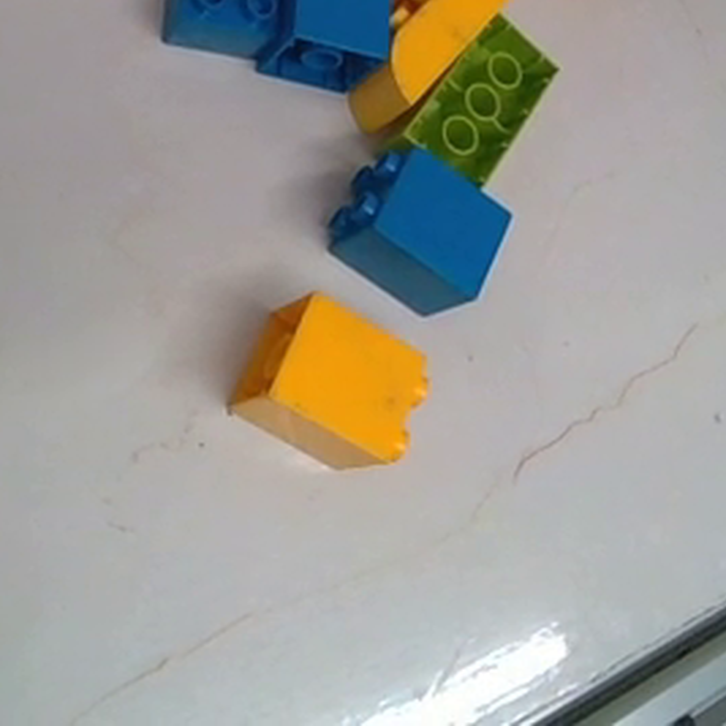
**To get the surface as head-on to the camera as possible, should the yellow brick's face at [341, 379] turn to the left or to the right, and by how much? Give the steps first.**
Normal (right, down, forward): (0.41, -0.11, -0.91)
Result: Turn it to the left by 23°

